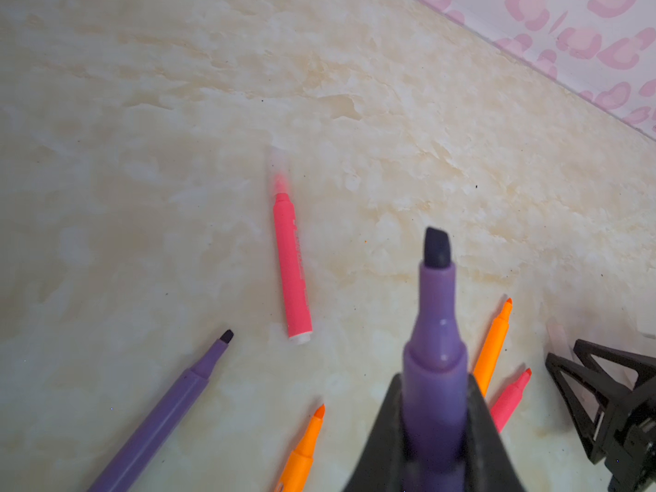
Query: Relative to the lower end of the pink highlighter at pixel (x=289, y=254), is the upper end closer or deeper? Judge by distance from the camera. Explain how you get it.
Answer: Ends: upper (x=277, y=167); lower (x=302, y=343)
Axis, lower to upper (right, down, forward): x=-0.18, y=-0.94, z=0.29
Result: deeper
